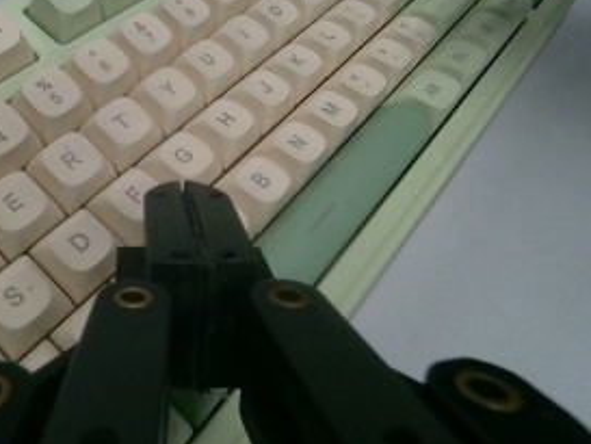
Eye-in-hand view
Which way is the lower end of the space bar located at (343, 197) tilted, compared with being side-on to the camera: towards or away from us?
towards

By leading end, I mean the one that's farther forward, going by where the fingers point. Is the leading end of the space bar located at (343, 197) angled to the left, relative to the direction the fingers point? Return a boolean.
false

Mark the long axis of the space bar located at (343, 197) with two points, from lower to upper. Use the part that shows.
(276, 274) and (417, 111)

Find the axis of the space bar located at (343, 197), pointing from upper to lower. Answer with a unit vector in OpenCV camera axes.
(-0.52, 0.60, -0.61)

